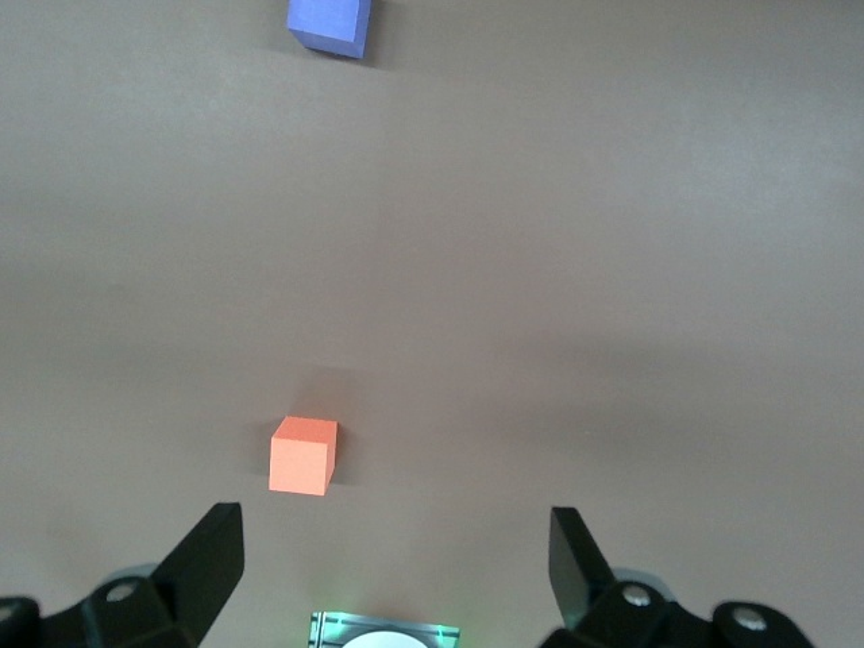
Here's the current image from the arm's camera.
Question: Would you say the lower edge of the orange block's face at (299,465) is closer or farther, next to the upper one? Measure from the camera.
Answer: farther

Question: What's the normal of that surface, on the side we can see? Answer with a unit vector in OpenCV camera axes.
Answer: x=0.02, y=0.23, z=-0.97

